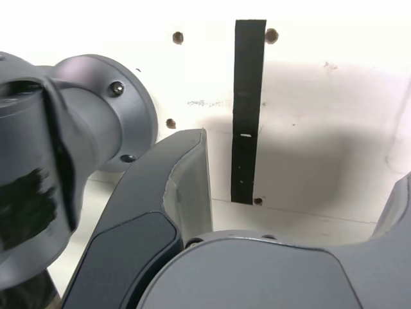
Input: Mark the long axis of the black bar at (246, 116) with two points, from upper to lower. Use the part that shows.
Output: (252, 20) and (240, 203)
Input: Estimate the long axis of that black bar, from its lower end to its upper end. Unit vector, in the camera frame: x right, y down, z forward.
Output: x=-0.01, y=-0.88, z=-0.48
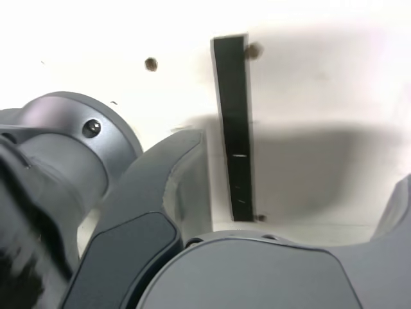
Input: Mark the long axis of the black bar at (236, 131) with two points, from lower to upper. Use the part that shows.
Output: (244, 221) and (227, 36)
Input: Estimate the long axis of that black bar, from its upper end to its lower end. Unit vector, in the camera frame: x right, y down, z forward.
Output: x=0.14, y=0.85, z=0.51
